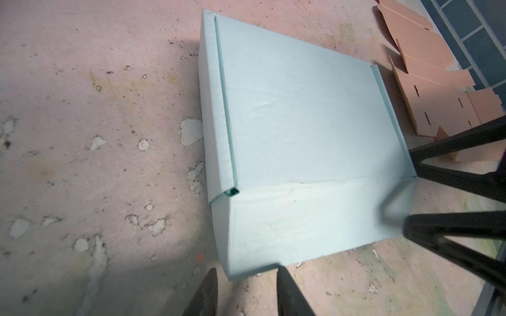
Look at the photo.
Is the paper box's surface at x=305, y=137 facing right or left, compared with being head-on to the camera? right
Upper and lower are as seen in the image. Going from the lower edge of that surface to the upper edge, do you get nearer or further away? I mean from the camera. further away
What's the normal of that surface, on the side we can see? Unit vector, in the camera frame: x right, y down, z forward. [0.40, -0.35, -0.85]
